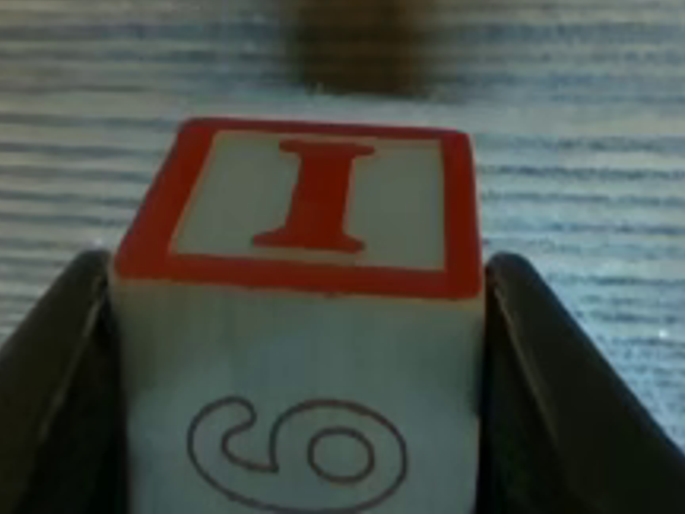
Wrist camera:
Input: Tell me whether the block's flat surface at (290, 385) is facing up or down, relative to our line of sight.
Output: down
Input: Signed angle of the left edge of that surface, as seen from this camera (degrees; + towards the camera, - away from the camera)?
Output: -5
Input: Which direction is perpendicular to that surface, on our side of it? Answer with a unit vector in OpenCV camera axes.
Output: x=-0.03, y=0.46, z=-0.89
